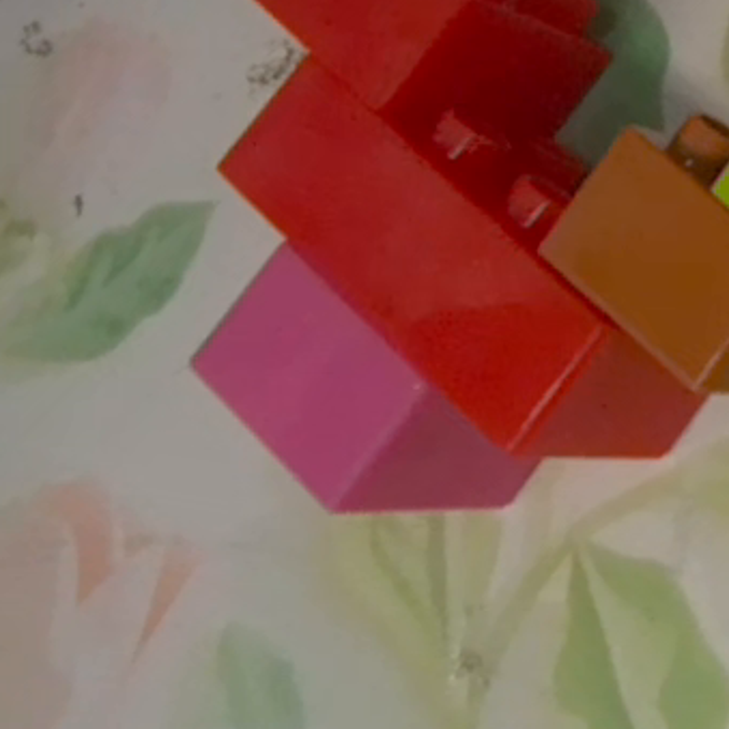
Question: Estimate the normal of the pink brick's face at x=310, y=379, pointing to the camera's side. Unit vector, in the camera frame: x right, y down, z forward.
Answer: [-0.69, -0.07, -0.72]

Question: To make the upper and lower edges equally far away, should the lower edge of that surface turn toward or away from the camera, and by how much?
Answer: turn it away from the camera by 6°

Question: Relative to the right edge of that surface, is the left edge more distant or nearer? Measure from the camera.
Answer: more distant

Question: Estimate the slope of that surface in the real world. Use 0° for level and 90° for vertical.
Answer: 2°

